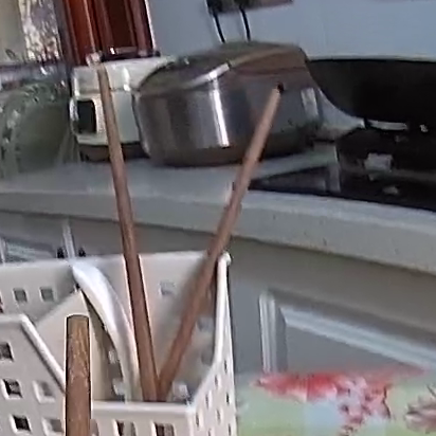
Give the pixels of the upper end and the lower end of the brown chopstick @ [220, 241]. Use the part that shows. [278, 87] and [158, 395]
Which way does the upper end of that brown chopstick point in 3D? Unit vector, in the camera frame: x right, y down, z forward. x=0.36, y=-0.92, z=0.16
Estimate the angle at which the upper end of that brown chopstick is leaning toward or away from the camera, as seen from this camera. 8° away from the camera
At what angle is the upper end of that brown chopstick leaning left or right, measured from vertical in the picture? 21° right
